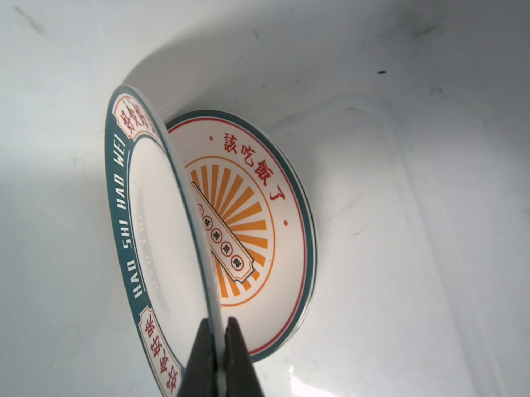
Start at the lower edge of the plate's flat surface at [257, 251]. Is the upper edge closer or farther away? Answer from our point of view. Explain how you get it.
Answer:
Normal (right, down, forward): [-0.48, 0.10, -0.87]
Result: closer
